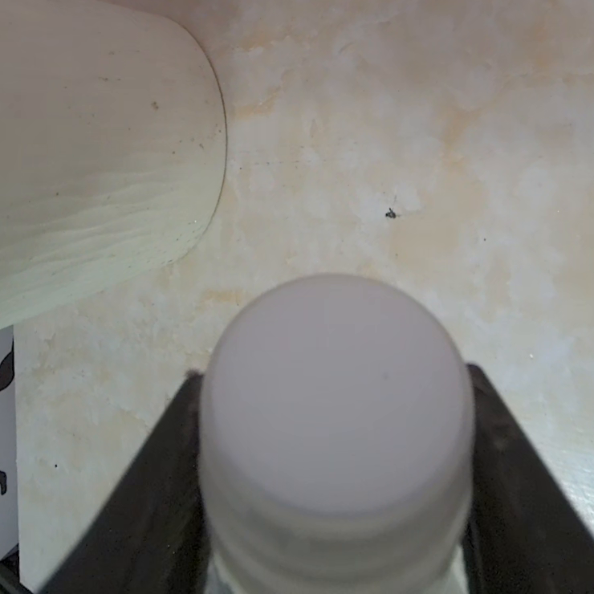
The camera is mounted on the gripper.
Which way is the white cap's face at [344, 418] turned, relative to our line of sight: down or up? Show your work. Normal (right, down, forward): x=-0.04, y=-0.60, z=-0.80
Result: Up.
